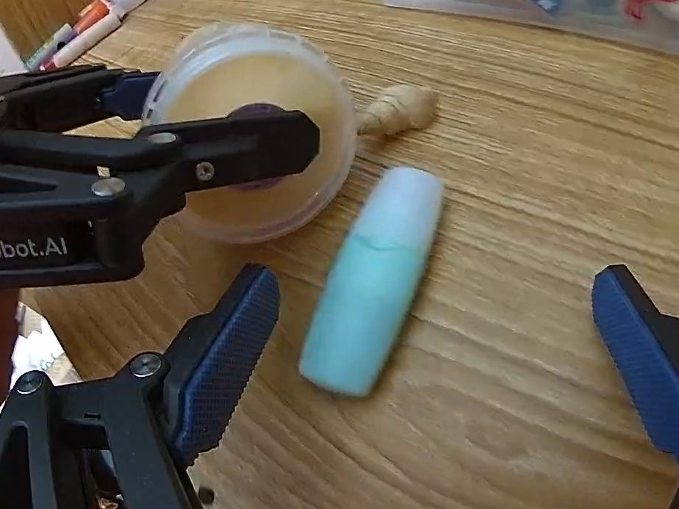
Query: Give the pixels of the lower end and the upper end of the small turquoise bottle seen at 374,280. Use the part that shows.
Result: 333,392 and 417,168
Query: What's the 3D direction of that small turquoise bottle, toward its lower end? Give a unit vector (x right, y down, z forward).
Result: (-0.38, 0.88, -0.29)
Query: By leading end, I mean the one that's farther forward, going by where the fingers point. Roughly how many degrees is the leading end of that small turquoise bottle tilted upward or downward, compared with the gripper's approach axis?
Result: up by 41°
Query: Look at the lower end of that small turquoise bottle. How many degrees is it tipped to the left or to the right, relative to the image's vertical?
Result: left by 21°
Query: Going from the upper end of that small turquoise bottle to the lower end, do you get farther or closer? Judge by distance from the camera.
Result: closer
